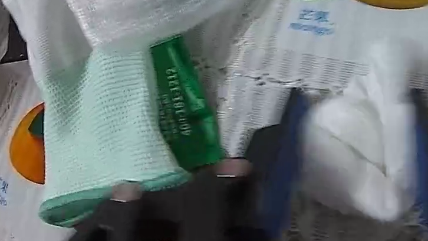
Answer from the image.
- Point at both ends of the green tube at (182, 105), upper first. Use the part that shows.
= (165, 39) and (203, 169)
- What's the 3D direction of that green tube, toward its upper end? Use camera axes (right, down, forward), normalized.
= x=-0.30, y=-0.91, z=0.29
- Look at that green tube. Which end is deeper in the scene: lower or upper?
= the upper end
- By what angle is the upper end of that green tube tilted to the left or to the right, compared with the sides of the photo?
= 16° to the left
